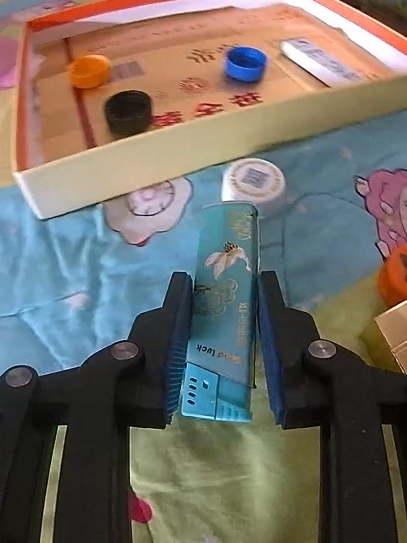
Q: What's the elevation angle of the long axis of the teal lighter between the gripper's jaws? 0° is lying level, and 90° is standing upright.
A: 8 degrees.
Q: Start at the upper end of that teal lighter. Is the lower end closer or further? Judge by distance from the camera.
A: Closer.
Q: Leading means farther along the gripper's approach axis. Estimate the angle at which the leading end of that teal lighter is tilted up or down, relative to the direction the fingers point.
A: 41 degrees up.
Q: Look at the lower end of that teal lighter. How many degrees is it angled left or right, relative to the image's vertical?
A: 4 degrees left.
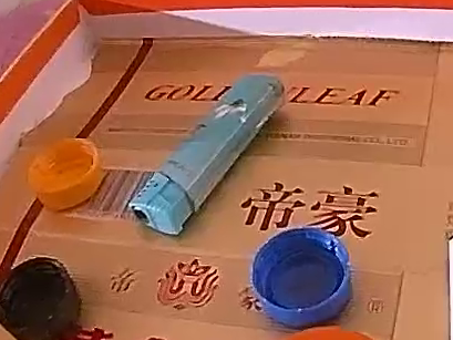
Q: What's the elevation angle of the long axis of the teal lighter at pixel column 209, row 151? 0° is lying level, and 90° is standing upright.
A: 2 degrees.
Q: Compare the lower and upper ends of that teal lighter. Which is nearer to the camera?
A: The lower end.
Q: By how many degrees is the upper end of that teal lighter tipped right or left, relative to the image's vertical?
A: 38 degrees right.
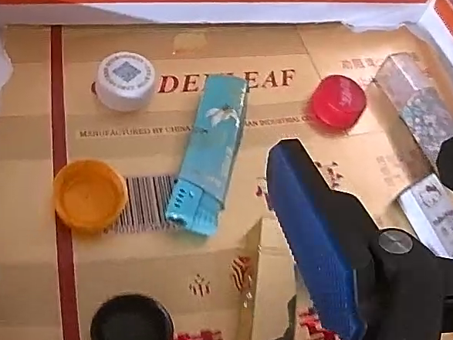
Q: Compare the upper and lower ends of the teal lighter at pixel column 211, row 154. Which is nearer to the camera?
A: The lower end.
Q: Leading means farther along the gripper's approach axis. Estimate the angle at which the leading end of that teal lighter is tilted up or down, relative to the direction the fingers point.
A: 28 degrees up.
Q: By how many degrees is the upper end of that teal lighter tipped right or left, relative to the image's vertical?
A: 17 degrees right.
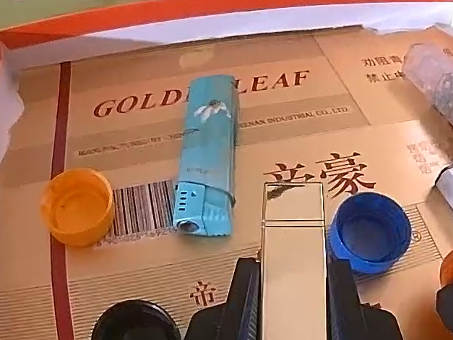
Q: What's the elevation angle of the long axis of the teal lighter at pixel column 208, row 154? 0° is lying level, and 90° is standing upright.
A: 2 degrees.
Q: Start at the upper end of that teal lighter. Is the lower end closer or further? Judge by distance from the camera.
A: Closer.
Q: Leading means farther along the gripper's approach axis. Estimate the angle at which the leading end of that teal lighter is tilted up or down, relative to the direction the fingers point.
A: 35 degrees up.
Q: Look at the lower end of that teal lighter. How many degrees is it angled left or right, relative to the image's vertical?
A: 5 degrees left.
